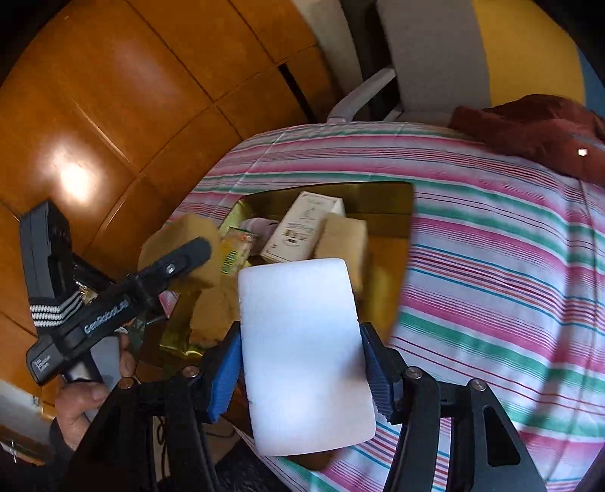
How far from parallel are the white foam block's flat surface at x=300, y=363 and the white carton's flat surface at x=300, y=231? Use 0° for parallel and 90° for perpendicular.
22°
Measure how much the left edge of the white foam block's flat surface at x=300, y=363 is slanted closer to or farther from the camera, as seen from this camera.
2° closer to the camera
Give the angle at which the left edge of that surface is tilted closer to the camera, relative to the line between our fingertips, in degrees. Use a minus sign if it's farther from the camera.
2
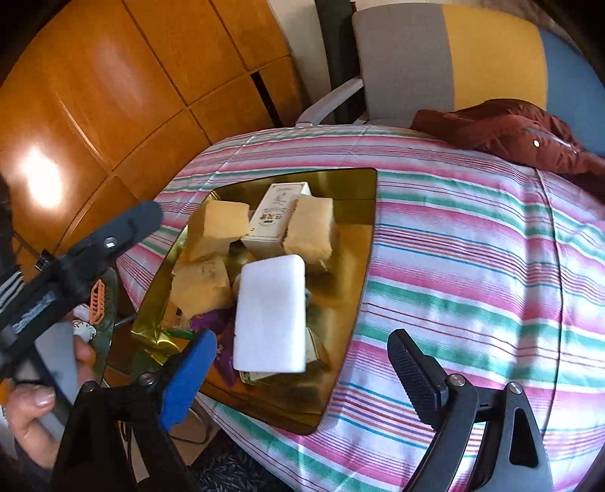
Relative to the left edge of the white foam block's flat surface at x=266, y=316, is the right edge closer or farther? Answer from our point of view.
closer
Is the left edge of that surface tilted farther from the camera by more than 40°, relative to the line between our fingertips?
no
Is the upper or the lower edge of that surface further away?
the upper edge
